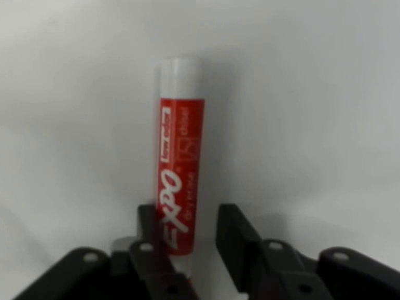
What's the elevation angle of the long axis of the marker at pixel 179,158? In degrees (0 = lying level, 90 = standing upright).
4 deg

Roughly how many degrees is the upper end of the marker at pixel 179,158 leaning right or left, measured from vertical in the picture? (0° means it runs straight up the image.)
1 deg right

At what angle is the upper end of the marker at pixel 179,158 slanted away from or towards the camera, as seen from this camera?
9 deg towards the camera

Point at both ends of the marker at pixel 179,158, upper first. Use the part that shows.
181,58 and 178,255

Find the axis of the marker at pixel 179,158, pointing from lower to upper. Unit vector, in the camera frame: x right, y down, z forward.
[0.02, -0.99, -0.12]

